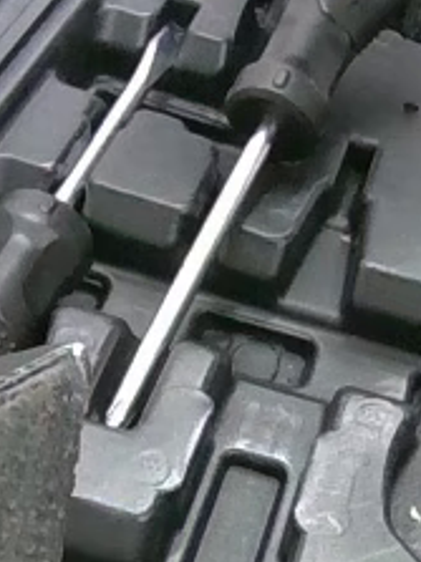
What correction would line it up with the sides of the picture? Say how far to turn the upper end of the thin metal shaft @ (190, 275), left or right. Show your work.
Ends: upper (271, 122); lower (111, 425)
Result: Turn it 28 degrees left

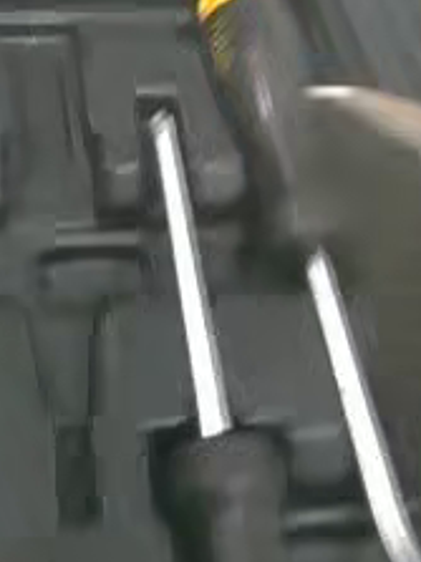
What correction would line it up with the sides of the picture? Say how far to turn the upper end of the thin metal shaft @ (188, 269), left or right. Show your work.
Ends: upper (161, 114); lower (217, 436)
Result: Turn it 10 degrees right

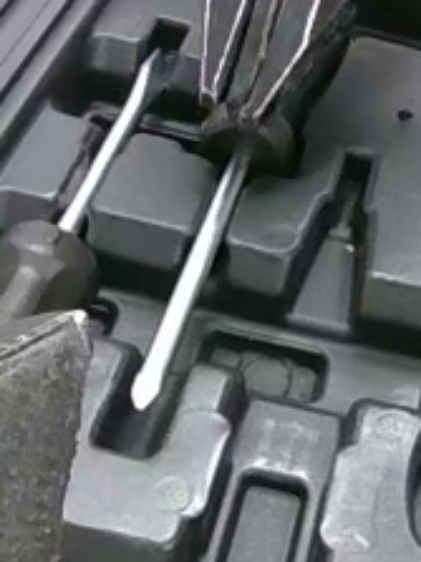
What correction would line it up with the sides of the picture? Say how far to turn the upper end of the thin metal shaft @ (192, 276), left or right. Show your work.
Ends: upper (247, 142); lower (138, 410)
Result: Turn it 22 degrees left

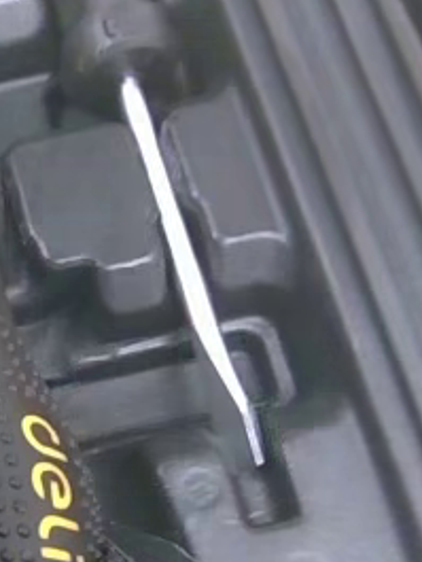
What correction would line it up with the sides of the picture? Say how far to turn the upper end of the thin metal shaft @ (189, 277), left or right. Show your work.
Ends: upper (127, 76); lower (248, 469)
Result: Turn it 17 degrees right

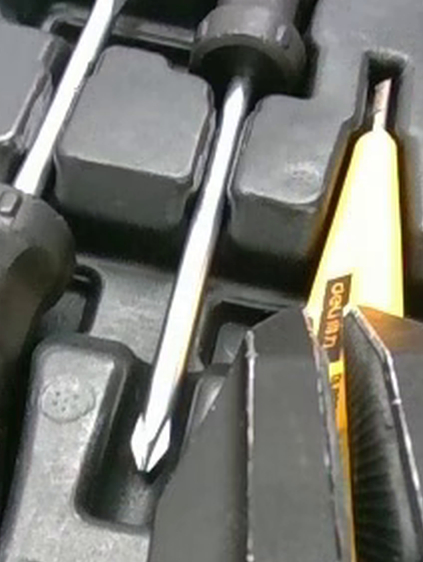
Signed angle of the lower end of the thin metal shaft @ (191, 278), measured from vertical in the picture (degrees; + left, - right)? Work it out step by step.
Ends: lower (143, 471); upper (241, 77)
Result: 14

